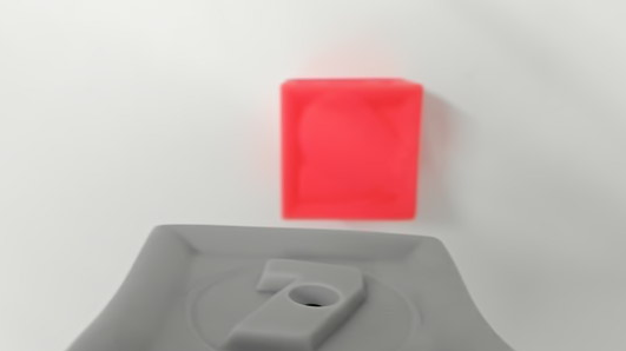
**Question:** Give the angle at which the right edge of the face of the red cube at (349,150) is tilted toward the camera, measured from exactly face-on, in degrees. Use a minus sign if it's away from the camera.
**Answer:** -3

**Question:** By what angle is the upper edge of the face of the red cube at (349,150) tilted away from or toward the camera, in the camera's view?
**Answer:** Toward the camera by 12°.

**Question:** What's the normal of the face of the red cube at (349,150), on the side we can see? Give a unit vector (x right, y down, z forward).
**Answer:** [0.00, 0.24, -0.97]

